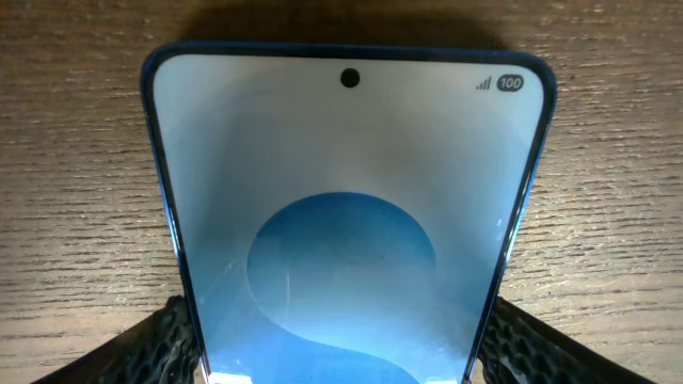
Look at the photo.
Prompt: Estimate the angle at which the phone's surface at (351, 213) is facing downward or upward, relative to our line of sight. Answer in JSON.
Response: {"direction": "down", "degrees": 29}

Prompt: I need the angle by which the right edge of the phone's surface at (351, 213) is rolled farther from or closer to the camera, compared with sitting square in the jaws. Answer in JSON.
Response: {"direction": "none", "degrees": 0}

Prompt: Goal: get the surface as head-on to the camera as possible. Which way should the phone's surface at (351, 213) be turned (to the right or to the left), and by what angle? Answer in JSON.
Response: {"turn": "left", "degrees": 2}

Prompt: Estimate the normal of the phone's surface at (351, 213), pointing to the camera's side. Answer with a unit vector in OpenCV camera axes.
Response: [0.00, 0.43, -0.90]

